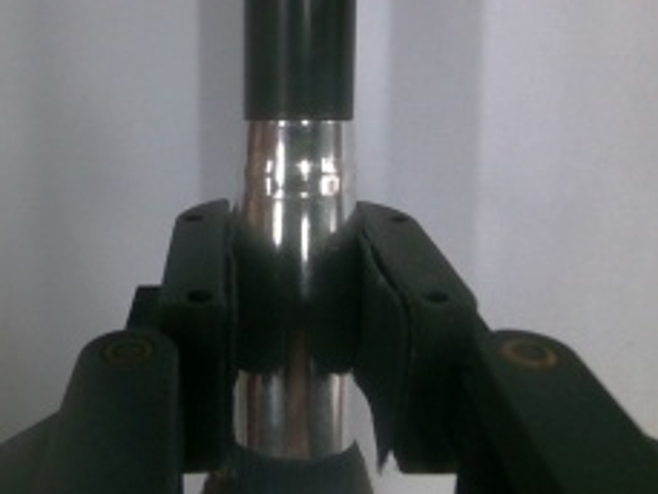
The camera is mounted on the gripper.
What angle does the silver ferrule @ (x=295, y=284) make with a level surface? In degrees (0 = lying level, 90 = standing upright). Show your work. Ends: upper (x=297, y=121); lower (x=293, y=457)
Axis, lower to upper (right, down, forward): x=0.02, y=-0.98, z=-0.21
Up: x=0.06, y=0.16, z=-0.99
Result: 3 degrees
